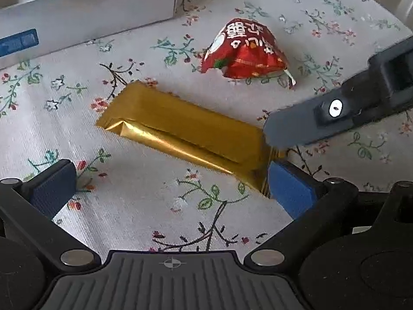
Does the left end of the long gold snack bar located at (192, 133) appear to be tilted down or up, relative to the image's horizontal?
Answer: Up.
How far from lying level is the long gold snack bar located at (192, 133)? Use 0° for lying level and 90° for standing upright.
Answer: 2°.
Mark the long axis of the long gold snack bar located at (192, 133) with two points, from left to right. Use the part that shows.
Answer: (106, 98) and (279, 167)
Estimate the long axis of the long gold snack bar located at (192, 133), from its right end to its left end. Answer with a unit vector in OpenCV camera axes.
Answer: (-0.93, -0.37, 0.03)
